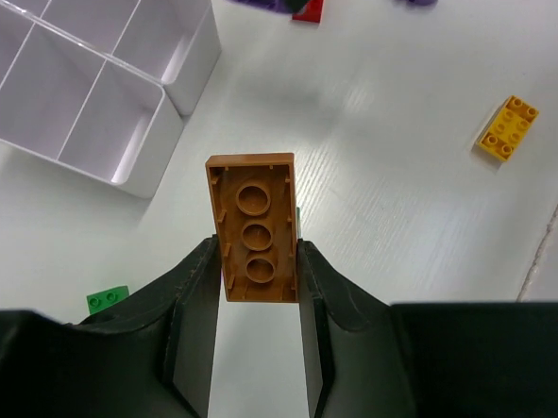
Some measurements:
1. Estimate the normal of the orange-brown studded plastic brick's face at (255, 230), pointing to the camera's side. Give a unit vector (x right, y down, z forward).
x=-0.11, y=0.40, z=-0.91
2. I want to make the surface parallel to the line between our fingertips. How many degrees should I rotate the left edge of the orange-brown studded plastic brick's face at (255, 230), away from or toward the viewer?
turn it toward the viewer by 7 degrees
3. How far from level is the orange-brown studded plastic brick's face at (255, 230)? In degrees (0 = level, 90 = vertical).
33 degrees
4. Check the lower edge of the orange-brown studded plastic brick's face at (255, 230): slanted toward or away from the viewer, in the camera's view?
away
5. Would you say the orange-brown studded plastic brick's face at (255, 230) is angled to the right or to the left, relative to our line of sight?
left
